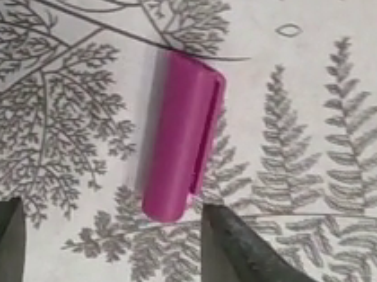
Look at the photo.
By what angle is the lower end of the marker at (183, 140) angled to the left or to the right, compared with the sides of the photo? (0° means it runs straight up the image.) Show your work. Ends: lower (165, 222); upper (201, 57)
Result: left by 12 degrees
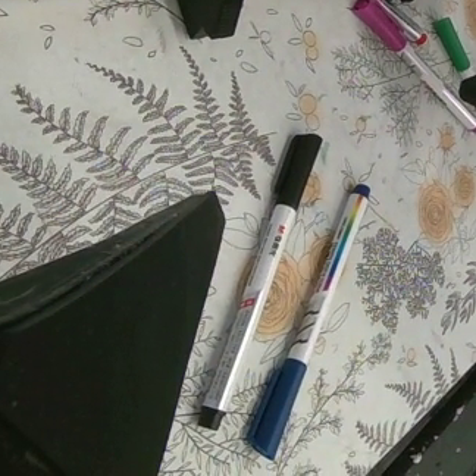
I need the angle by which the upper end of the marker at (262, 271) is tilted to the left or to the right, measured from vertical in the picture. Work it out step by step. Ends: upper (309, 132); lower (209, 428)
Result: right by 19 degrees
